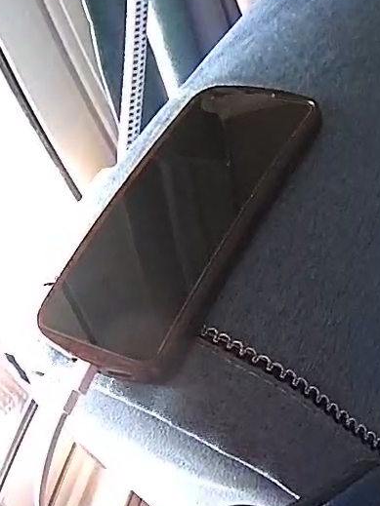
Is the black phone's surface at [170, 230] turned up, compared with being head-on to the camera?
Yes
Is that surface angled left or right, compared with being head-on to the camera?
Left
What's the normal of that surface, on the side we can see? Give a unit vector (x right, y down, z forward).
[-0.28, -0.64, -0.71]
